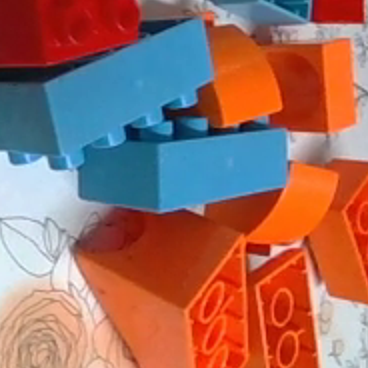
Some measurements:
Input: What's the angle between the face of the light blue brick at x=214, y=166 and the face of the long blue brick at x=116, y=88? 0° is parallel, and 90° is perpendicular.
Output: 2°
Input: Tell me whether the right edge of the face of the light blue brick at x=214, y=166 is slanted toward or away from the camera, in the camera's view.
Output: Away
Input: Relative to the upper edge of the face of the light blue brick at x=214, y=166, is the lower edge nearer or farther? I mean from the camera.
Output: Farther
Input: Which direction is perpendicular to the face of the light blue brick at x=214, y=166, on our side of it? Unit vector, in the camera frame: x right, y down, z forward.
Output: (0.78, 0.12, -0.62)
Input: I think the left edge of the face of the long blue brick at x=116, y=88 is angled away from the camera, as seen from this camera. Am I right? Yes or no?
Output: No
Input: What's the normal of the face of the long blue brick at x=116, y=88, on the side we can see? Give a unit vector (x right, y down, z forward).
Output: (0.78, 0.09, -0.62)
